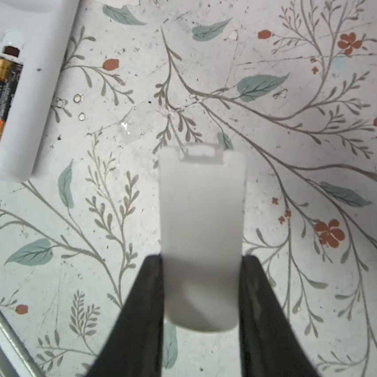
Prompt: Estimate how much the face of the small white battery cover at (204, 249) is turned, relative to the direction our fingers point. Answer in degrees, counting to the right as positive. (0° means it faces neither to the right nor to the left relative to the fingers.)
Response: -1

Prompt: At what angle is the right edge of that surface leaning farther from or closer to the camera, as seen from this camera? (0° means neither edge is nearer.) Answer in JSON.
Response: {"direction": "closer", "degrees": 1}

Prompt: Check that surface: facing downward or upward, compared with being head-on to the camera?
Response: down

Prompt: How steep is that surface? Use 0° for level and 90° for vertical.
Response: 12 deg

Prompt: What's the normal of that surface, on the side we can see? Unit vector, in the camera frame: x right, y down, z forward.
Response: [-0.06, 0.34, -0.94]

